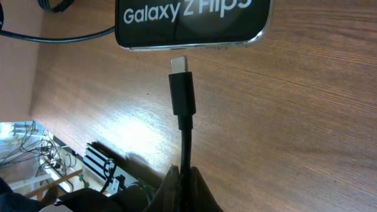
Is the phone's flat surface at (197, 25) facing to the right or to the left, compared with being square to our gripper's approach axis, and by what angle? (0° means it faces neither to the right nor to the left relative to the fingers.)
left by 26°
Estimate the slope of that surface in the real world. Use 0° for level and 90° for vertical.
6°
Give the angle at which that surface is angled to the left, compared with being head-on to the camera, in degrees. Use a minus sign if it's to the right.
24
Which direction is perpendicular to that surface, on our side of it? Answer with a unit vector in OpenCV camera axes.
(-0.42, 0.08, -0.90)
